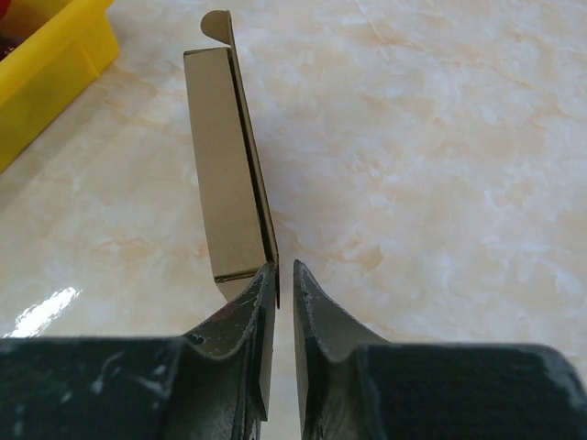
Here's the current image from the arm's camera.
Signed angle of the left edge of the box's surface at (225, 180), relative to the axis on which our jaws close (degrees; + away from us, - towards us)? 6
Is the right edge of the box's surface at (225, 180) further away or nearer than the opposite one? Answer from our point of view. Nearer
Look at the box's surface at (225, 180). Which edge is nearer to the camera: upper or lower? Lower
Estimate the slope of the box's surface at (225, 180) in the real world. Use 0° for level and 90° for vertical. 10°
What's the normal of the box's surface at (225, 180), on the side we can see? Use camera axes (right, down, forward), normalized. (-0.09, -0.31, -0.95)
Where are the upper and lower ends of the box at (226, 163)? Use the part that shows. (201, 12) and (249, 296)
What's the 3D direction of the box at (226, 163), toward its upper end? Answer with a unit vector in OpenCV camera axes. (-0.21, -0.93, 0.32)
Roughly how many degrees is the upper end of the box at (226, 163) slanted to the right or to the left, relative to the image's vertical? Left by 10°
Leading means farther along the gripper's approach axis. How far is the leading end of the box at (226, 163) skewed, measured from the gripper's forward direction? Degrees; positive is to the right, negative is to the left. -13
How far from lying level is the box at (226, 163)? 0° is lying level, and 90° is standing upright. 1°
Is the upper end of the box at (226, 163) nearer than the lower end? No
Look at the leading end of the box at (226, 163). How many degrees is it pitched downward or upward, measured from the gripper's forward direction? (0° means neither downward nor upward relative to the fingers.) Up by 21°
